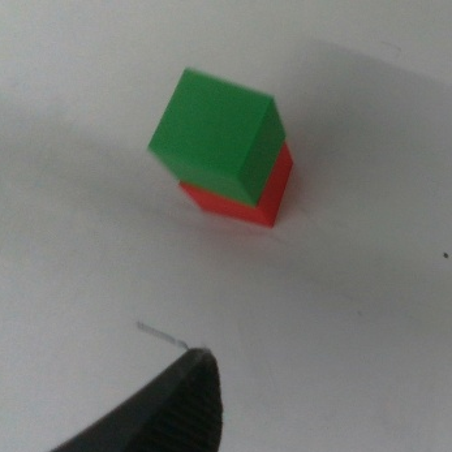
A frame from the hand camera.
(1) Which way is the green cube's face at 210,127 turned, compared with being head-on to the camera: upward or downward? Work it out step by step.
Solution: Normal (right, down, forward): (-0.18, -0.30, -0.94)
Result: Up.
